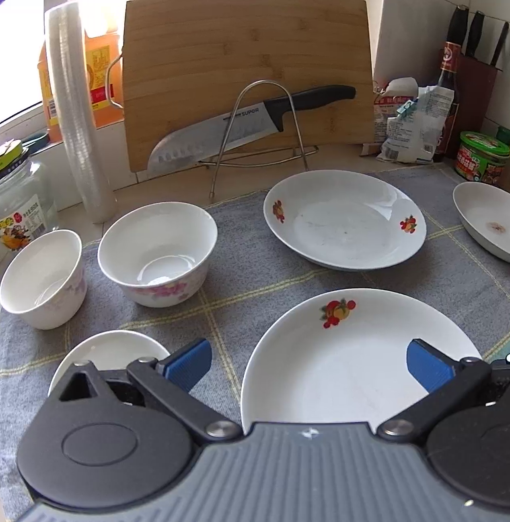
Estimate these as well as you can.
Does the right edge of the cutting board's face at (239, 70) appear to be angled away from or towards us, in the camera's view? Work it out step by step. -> Normal (right, down, forward): (0.22, 0.35, -0.91)
Result: away
